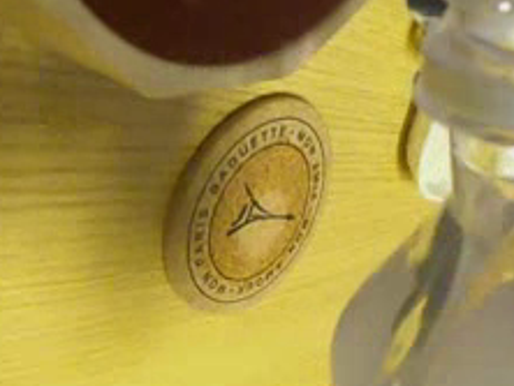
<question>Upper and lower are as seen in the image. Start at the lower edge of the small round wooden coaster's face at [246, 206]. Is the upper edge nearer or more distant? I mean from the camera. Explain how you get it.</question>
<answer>Normal (right, down, forward): (0.74, 0.33, -0.59)
Result: Nearer</answer>
